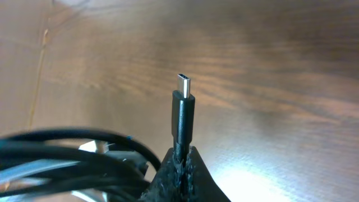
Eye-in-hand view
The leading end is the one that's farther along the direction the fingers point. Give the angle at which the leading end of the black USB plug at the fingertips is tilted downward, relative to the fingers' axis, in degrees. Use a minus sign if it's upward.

-67

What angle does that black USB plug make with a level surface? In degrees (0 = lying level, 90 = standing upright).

6 deg

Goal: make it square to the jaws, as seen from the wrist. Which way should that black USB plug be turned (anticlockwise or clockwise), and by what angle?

Turn it 3 deg anticlockwise

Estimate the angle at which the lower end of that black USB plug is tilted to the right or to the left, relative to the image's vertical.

3 deg left

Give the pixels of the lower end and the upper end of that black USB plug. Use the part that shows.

x=180, y=164 and x=185, y=74

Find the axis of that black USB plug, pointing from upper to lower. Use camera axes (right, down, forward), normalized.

[-0.05, 1.00, 0.04]

